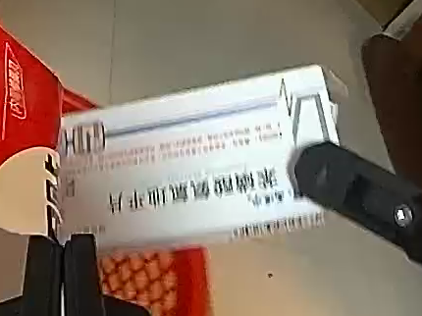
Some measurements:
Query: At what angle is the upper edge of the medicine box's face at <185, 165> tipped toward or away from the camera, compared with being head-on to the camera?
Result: away from the camera by 3°
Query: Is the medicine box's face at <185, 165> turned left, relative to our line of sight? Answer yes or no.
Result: yes
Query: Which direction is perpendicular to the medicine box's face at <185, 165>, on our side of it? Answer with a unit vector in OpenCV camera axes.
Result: [-0.20, -0.06, -0.98]
